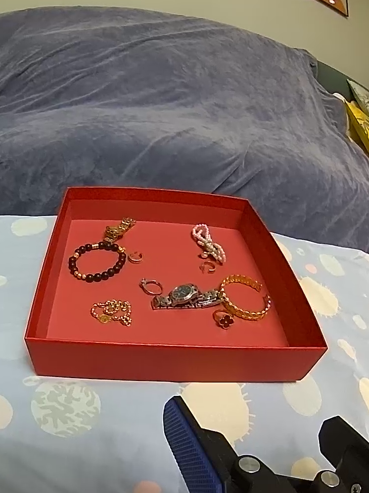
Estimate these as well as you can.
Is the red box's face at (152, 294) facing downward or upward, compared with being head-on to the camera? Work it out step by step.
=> Normal (right, down, forward): [0.18, -0.81, -0.57]
Result: upward
